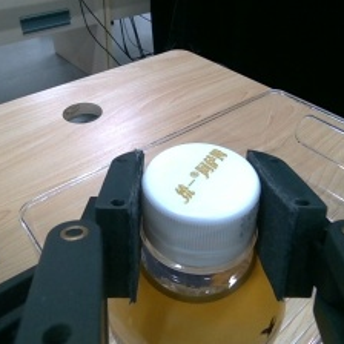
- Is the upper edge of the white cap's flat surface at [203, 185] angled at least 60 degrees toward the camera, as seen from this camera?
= No
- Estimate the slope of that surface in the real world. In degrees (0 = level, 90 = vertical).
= 1 degree
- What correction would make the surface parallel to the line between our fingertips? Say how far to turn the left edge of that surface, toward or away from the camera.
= 0 degrees
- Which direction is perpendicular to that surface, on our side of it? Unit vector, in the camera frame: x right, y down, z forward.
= [0.02, -0.74, -0.67]
